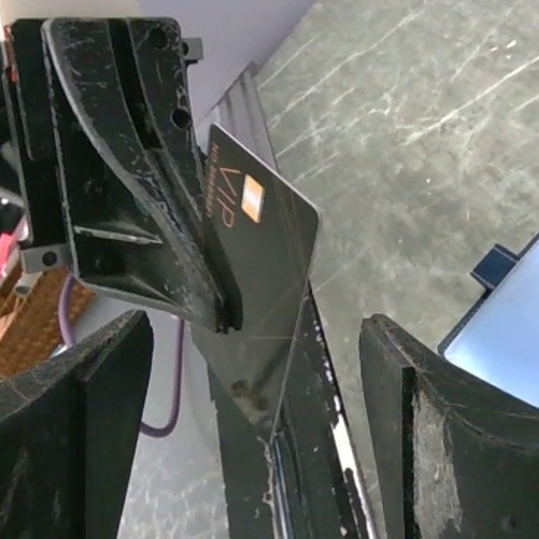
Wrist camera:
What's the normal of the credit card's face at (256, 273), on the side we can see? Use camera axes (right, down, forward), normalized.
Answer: (-0.83, 0.22, -0.51)
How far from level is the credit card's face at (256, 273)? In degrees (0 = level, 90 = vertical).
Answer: 36°
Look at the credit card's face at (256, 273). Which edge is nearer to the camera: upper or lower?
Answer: upper
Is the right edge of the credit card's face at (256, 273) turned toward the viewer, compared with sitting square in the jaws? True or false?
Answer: true
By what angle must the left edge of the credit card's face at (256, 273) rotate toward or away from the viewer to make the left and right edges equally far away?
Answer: turn it toward the viewer by 60°
